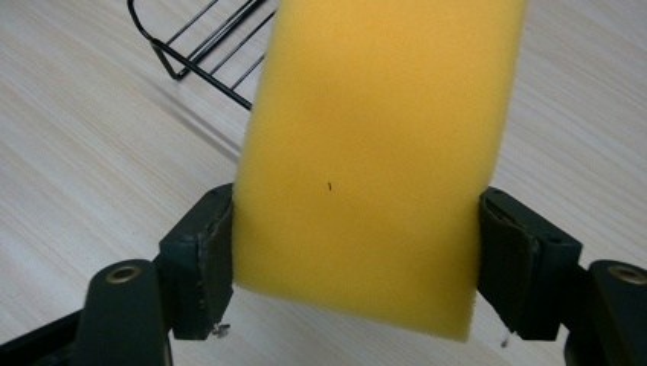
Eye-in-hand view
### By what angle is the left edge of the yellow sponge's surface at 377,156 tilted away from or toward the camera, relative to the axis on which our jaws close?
away from the camera by 2 degrees

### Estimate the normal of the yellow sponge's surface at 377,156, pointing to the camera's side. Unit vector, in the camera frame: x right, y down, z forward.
(-0.02, 0.04, -1.00)

